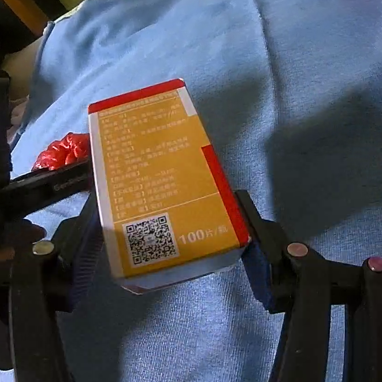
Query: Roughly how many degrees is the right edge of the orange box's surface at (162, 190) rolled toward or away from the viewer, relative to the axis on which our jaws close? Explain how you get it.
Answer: Normal (right, down, forward): [-0.05, -0.43, -0.90]
Line between the fingertips: [1.00, -0.01, 0.09]
Result: toward by 7°
